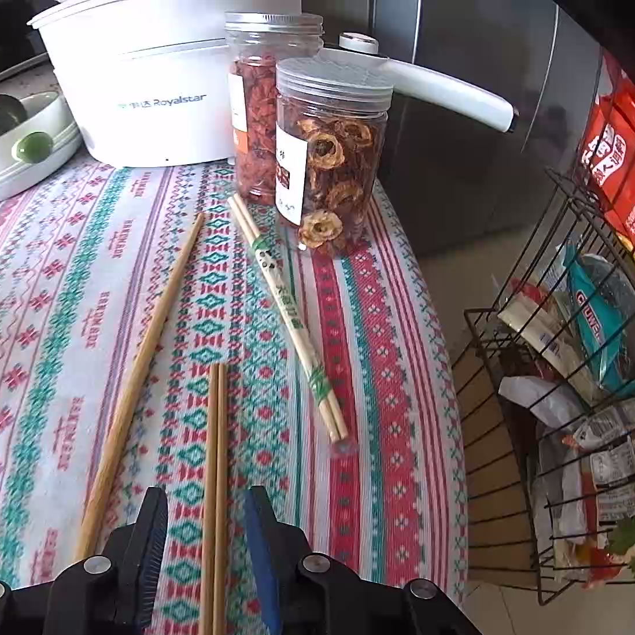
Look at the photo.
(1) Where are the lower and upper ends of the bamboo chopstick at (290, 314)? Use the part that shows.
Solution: (340, 440) and (231, 194)
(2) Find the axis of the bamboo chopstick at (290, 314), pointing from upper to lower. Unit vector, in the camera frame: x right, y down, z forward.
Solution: [0.36, 0.77, -0.52]
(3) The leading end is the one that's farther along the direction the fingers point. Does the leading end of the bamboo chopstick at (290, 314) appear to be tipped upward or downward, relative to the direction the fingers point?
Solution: up
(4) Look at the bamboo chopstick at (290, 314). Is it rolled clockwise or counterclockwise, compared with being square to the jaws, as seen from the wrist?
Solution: CCW
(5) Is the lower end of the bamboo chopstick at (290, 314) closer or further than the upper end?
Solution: closer
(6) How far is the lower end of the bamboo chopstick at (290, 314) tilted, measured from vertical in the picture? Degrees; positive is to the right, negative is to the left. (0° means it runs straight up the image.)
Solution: 24
